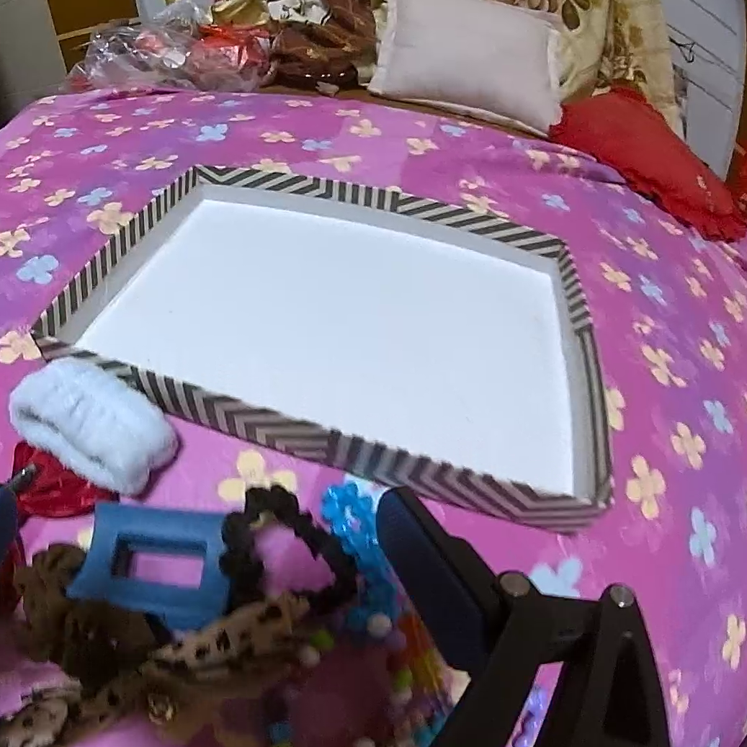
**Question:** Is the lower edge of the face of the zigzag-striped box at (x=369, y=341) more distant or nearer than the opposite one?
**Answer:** nearer

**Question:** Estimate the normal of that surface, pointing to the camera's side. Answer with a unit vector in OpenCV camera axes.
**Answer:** x=0.16, y=-0.62, z=-0.77

